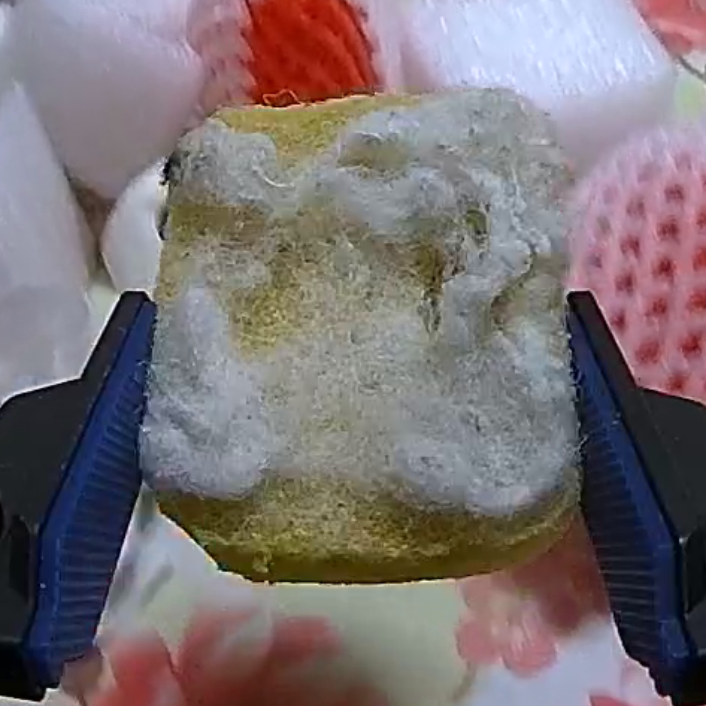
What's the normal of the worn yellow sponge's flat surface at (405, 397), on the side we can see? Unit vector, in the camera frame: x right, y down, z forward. [-0.19, -0.25, -0.95]
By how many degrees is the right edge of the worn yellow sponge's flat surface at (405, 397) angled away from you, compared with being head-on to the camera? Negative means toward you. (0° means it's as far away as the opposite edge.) -8
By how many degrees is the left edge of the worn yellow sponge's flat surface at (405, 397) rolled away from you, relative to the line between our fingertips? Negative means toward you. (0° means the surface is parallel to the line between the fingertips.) 11
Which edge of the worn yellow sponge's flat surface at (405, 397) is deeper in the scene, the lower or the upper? the upper edge
